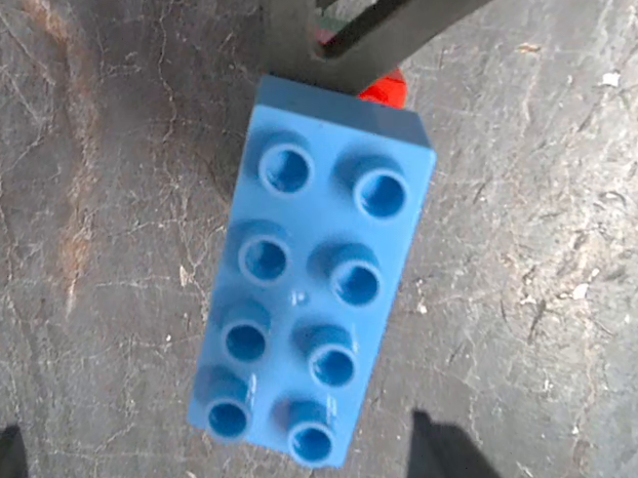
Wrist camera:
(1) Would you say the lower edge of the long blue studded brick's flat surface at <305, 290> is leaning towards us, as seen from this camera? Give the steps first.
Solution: Normal (right, down, forward): x=0.00, y=0.37, z=-0.93
Result: no
